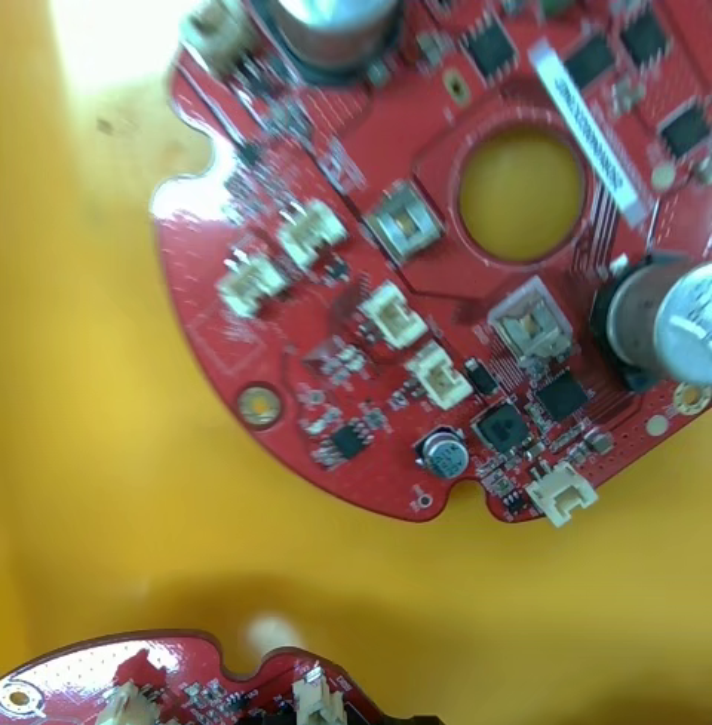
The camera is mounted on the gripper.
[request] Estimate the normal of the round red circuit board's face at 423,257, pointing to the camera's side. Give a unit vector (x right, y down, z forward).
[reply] (0.03, 0.13, -0.99)
